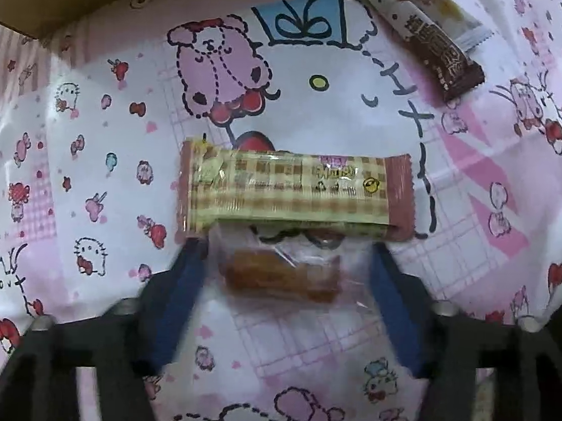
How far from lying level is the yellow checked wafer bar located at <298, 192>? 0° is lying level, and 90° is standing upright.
4°
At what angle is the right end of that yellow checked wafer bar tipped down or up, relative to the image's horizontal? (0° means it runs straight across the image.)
Down by 6°
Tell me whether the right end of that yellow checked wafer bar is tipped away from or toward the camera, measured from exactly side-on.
Away from the camera
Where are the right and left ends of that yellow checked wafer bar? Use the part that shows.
<417, 203> and <178, 178>
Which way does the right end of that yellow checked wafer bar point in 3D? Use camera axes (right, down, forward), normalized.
(0.99, 0.10, 0.09)
